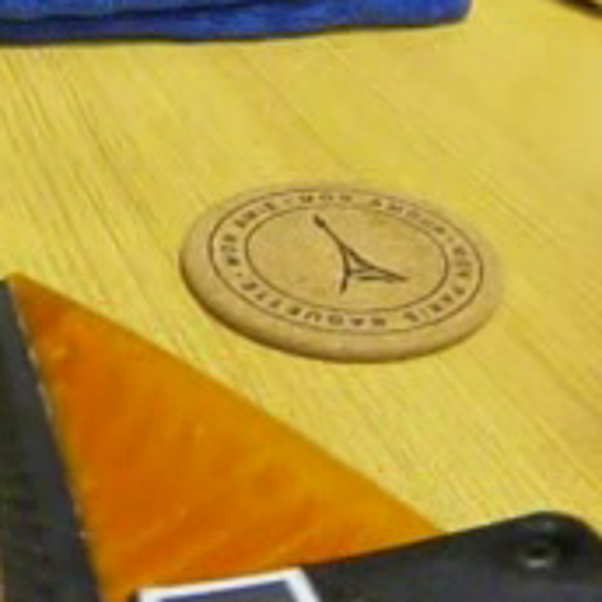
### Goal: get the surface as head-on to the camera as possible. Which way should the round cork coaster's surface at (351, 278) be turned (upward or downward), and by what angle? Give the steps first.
Normal (right, down, forward): x=0.13, y=-0.80, z=-0.59
Result: Turn it down by 55°.

